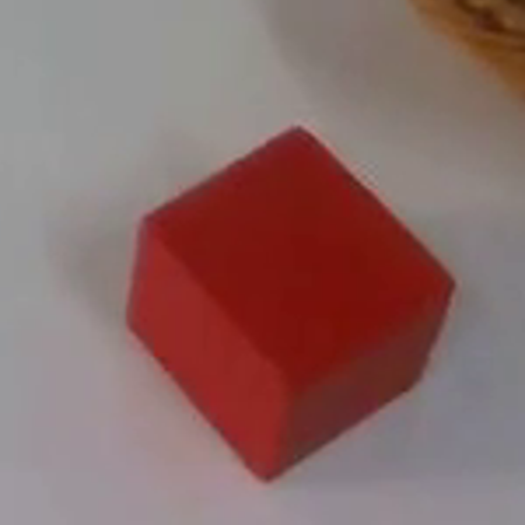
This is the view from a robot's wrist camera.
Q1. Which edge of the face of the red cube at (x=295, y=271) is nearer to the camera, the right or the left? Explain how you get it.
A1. Normal (right, down, forward): (0.14, -0.52, -0.84)
Result: The left edge.

